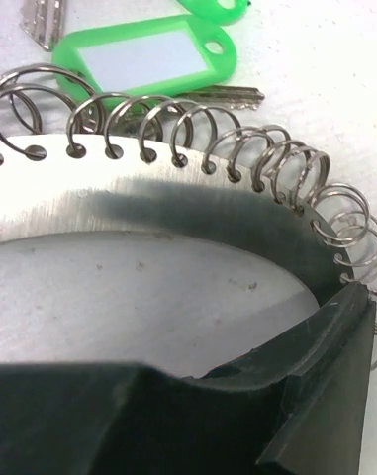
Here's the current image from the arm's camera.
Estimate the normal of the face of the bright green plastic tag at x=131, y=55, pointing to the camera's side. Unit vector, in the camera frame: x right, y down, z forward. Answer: x=0.19, y=0.04, z=-0.98
